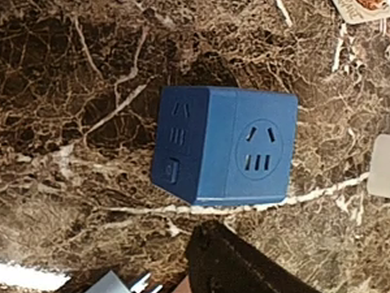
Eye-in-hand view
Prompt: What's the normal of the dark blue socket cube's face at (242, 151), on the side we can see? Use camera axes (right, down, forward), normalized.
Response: x=0.48, y=0.12, z=-0.87

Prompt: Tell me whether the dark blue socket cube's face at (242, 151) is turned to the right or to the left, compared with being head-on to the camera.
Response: to the right

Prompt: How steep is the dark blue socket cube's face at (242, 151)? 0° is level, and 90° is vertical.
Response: 1 degree

